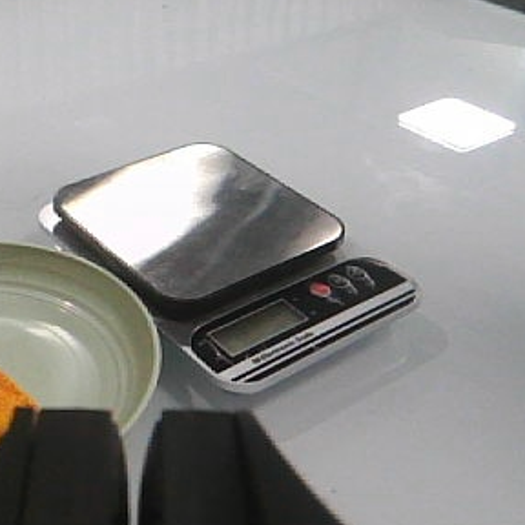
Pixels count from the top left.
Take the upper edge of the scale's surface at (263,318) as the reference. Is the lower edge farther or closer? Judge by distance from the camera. Closer
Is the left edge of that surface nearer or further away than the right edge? Nearer
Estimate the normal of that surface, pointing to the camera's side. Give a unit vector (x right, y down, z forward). x=0.17, y=-0.76, z=-0.62
